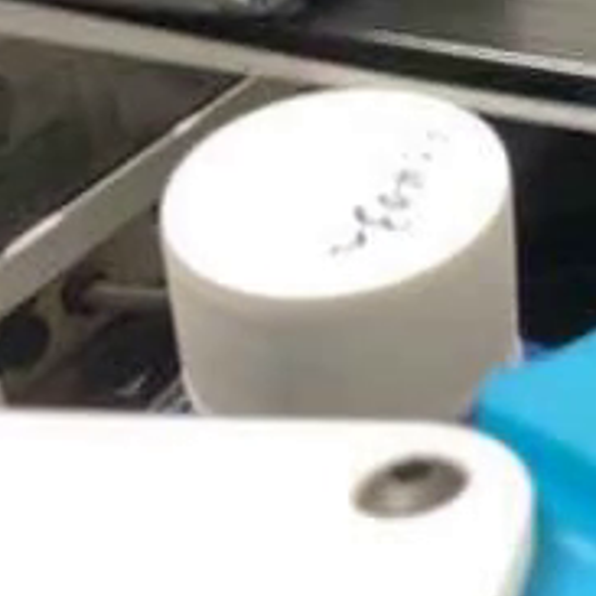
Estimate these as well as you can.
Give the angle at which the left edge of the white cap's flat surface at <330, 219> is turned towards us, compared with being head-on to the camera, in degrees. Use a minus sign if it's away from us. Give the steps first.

Normal (right, down, forward): x=-0.10, y=-0.75, z=-0.65
Result: -8

